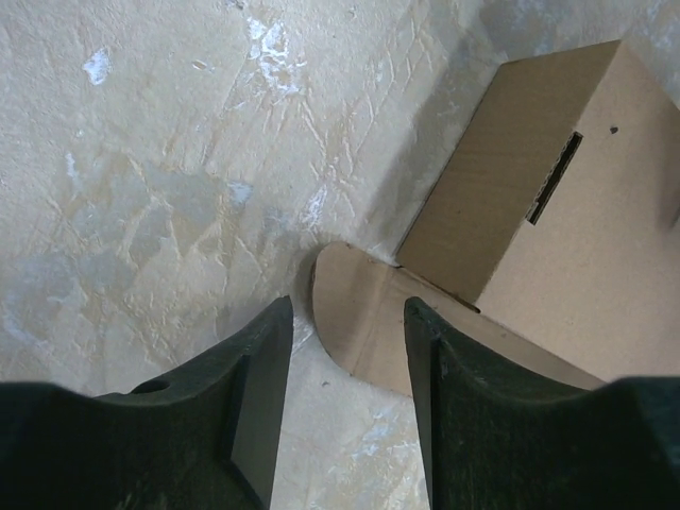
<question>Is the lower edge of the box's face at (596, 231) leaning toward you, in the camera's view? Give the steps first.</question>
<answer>Normal (right, down, forward): [0.35, 0.26, -0.90]
Result: No.</answer>
